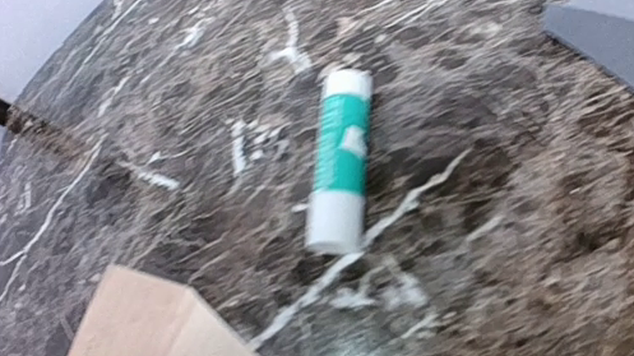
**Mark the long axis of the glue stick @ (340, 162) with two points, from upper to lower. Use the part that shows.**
(350, 69) and (331, 254)

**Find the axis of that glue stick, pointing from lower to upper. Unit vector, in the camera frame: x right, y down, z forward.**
(0.11, -0.92, 0.37)

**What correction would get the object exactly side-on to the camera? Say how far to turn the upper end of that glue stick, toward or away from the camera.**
turn it 25° toward the camera

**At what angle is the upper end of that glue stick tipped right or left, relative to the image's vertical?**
6° right

